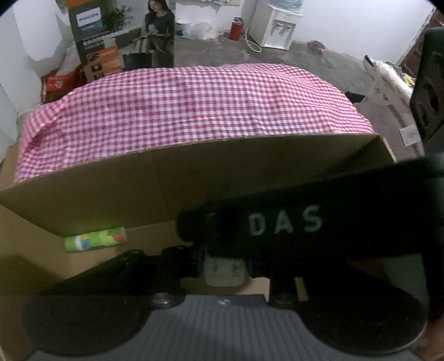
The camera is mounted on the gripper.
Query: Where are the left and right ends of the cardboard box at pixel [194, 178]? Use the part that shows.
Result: [3, 222] and [391, 146]
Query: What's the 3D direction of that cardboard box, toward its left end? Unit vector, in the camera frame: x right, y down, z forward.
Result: x=-0.97, y=0.19, z=-0.15
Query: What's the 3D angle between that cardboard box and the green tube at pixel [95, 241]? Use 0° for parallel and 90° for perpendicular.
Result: 7°
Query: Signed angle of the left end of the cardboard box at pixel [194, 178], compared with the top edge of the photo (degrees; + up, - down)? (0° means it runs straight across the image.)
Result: -11
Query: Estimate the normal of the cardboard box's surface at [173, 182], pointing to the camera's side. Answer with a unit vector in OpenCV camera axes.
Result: x=0.25, y=0.84, z=-0.48
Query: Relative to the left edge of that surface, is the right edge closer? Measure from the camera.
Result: no
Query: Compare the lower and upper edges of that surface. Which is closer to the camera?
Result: the upper edge
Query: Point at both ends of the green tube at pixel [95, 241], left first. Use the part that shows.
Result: [64, 247] and [126, 234]
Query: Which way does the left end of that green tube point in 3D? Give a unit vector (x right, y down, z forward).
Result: x=-0.94, y=0.21, z=-0.27
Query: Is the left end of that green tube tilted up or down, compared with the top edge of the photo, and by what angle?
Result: 12° down
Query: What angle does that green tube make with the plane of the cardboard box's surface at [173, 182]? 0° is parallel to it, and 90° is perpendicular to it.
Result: 4°
